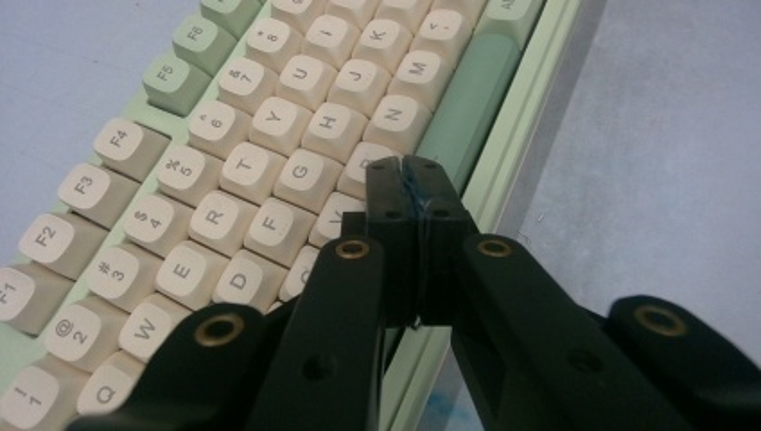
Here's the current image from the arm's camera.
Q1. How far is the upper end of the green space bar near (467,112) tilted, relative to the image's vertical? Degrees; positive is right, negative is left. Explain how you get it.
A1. Ends: upper (501,34); lower (436,182)
Result: 24

